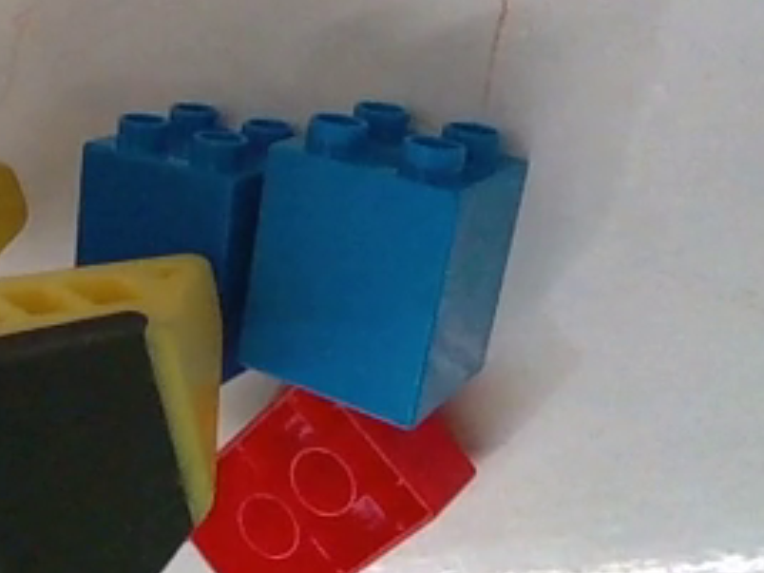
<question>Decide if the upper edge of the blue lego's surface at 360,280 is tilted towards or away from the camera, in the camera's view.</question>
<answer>towards the camera</answer>
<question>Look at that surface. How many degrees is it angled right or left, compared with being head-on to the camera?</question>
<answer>25 deg left</answer>
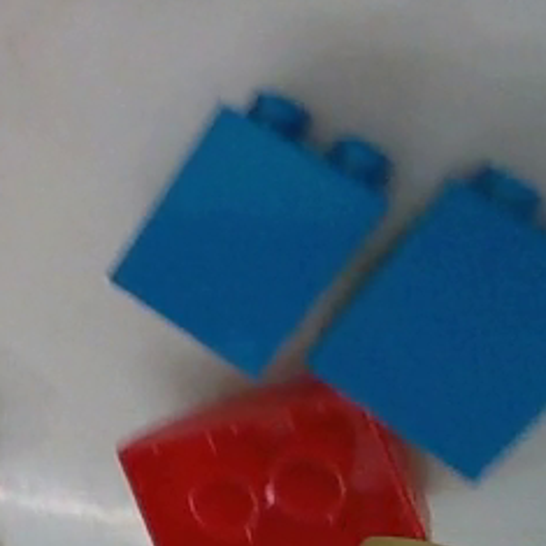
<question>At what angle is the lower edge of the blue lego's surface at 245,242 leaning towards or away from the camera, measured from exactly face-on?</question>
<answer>7 deg away from the camera</answer>
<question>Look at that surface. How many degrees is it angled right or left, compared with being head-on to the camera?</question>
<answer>9 deg left</answer>
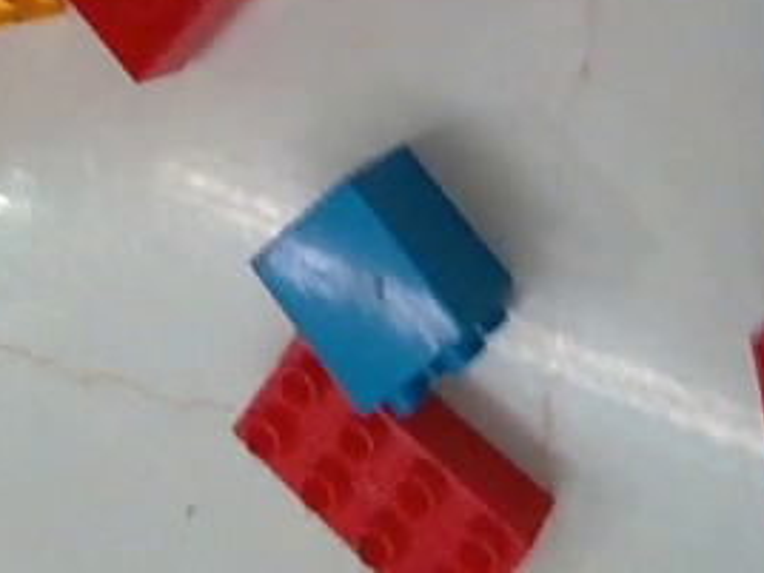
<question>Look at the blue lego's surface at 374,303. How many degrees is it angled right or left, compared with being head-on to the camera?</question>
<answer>24 deg left</answer>
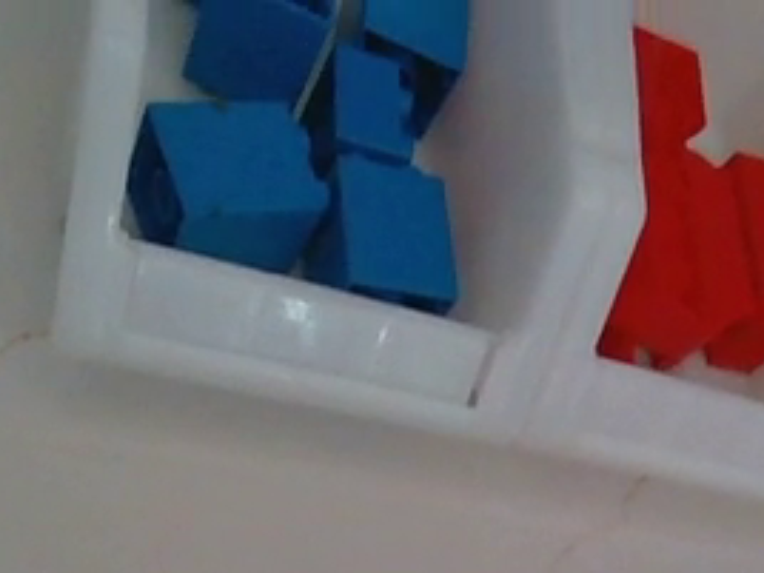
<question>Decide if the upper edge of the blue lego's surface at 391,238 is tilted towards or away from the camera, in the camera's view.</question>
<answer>away from the camera</answer>
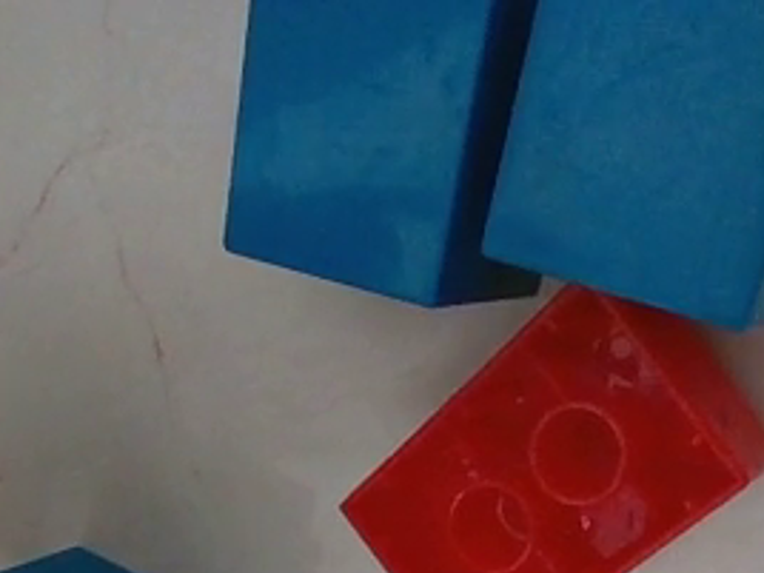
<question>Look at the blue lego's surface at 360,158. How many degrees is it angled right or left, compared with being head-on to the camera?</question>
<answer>31 deg left</answer>
